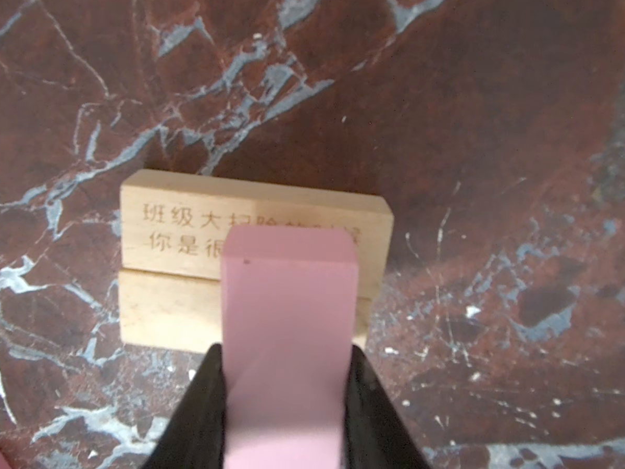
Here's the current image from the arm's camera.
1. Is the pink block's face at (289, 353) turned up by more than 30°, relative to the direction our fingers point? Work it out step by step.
Normal (right, down, forward): (0.04, 0.41, -0.91)
Fingers: (-0.09, -0.62, 0.78)
Result: no
